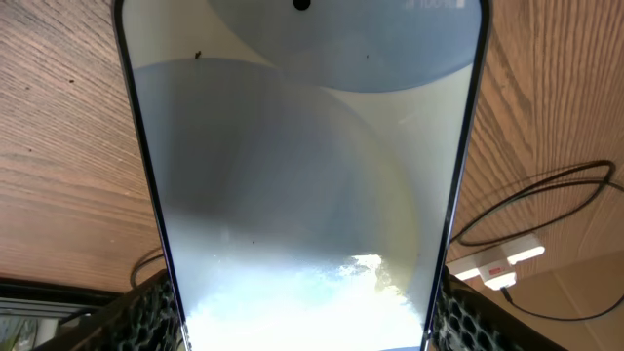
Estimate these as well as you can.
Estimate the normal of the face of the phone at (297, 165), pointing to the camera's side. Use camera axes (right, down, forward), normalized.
[0.00, 0.38, -0.92]
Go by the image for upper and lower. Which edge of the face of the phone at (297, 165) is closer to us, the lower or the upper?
Upper
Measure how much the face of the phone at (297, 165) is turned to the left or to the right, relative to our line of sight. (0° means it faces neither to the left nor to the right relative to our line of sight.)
Left by 2 deg
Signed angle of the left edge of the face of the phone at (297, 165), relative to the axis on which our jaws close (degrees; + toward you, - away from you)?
1
